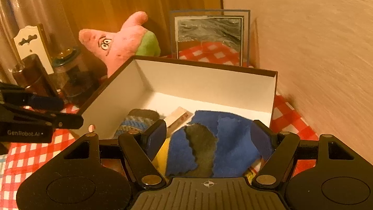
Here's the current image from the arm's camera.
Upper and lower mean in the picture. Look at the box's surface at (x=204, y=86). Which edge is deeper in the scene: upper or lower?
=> The lower edge
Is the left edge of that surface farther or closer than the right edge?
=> Farther
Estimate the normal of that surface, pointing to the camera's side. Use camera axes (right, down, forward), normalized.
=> x=-0.42, y=0.70, z=-0.57
